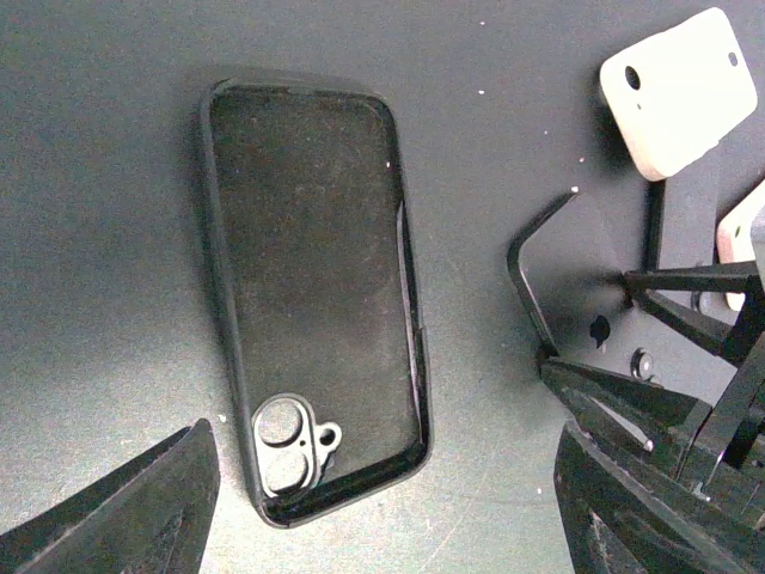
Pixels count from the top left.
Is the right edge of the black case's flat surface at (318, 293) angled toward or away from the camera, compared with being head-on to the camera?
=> away
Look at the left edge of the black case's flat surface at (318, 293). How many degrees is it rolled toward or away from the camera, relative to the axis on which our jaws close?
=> 33 degrees toward
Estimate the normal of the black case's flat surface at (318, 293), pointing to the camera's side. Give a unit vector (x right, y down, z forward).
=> [0.53, 0.01, -0.85]
